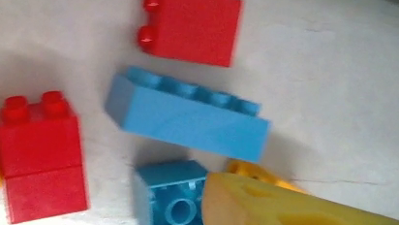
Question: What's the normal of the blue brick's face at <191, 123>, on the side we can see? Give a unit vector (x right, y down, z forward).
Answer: [0.44, 0.27, -0.86]

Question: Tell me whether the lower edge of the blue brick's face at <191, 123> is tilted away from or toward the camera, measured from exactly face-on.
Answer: Away.

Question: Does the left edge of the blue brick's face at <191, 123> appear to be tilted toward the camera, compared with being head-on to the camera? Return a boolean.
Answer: True

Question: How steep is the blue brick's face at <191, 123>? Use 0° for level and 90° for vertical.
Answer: 2 degrees.

